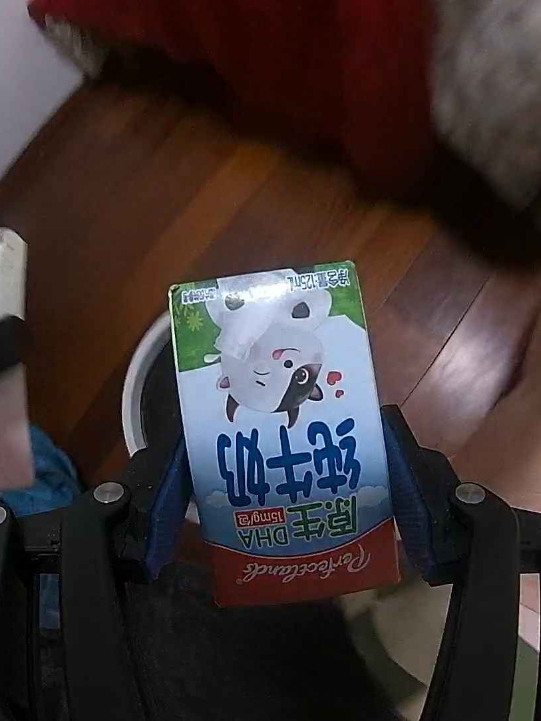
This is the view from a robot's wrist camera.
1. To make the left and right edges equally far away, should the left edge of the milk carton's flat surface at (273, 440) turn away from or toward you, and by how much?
0°.
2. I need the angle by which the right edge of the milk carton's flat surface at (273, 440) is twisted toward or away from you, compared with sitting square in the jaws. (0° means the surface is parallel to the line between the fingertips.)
Away by 2°.
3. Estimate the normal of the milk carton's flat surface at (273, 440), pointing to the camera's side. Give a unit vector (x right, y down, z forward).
[-0.01, -0.06, -1.00]
